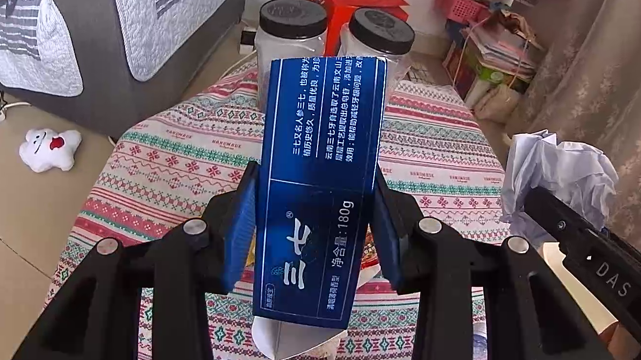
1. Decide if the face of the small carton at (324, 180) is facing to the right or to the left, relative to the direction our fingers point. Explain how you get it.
Normal (right, down, forward): [-0.16, 0.17, -0.97]
Fingers: [-0.04, -0.52, 0.85]
Result: left
